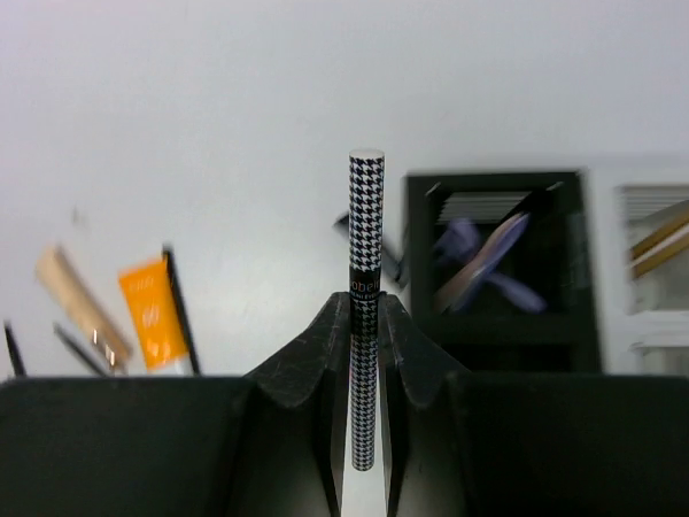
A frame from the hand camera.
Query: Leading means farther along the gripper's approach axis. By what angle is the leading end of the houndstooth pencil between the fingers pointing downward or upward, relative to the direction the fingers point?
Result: Up by 65 deg.
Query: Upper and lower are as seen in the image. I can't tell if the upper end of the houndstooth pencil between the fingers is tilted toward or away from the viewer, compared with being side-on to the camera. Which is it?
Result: Toward.
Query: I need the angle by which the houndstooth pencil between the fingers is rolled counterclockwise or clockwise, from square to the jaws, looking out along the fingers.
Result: CW by 1 deg.
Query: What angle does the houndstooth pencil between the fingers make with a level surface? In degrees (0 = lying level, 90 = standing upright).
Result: 35 deg.
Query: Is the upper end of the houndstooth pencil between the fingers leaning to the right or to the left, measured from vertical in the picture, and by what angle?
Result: Right by 1 deg.
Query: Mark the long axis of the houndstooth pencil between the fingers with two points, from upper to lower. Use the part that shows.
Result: x=366, y=150 and x=362, y=470
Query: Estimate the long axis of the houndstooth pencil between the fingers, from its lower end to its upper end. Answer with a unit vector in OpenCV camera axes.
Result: x=-0.01, y=-0.89, z=-0.45
